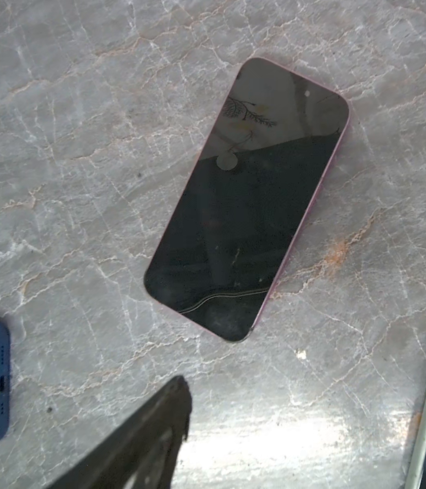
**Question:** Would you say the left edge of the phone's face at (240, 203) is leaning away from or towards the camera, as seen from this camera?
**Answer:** Away from the camera.

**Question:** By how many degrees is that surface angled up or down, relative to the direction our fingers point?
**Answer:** 29 deg up.

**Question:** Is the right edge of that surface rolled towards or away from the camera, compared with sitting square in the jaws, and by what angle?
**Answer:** 4 deg towards the camera.

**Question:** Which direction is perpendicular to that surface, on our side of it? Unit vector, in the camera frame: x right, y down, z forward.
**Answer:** x=-0.39, y=0.00, z=-0.92

